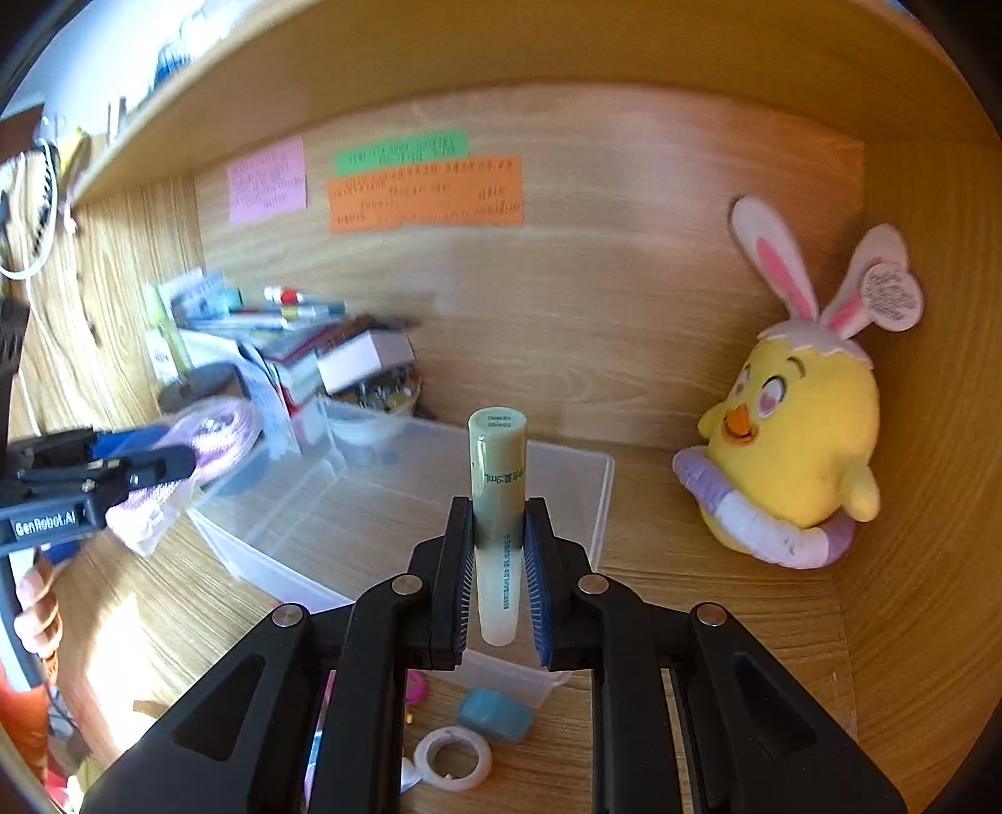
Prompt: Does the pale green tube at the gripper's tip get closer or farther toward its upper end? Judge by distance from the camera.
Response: closer

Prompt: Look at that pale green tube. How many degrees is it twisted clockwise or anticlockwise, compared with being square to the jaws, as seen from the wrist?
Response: 0 deg

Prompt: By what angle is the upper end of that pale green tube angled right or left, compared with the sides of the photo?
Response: 1 deg right

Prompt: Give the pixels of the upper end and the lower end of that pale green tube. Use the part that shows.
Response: 501,407 and 496,645

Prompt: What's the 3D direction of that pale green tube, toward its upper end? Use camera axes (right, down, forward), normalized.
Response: x=0.02, y=-0.95, z=-0.30

